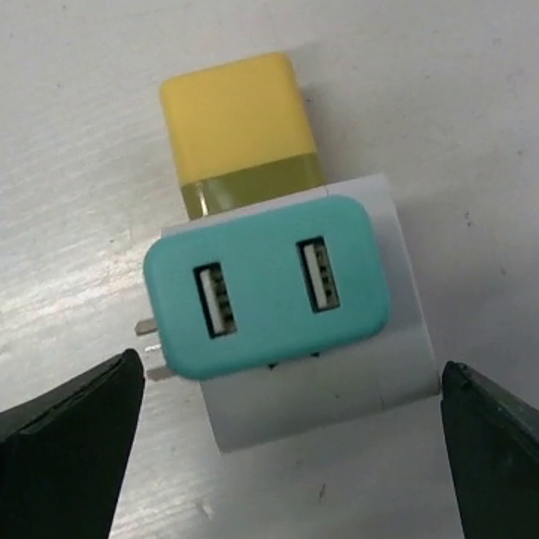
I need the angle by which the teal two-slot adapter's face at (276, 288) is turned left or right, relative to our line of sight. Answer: 1° right
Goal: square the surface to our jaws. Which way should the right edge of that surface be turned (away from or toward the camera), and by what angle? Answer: turn it 5° toward the camera
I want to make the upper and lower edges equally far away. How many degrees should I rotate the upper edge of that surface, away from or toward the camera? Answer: 0°
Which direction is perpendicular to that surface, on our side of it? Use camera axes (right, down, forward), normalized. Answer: [0.01, -0.03, -1.00]
